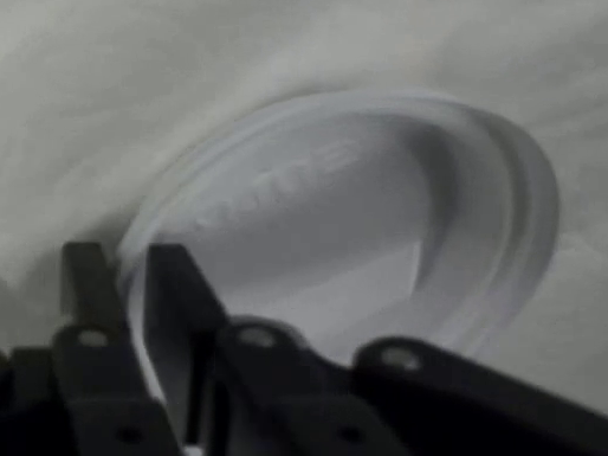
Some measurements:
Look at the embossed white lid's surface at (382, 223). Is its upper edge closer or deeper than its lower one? closer
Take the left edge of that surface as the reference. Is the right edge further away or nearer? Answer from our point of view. further away
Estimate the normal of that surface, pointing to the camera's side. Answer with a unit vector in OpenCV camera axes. x=0.34, y=0.54, z=-0.77
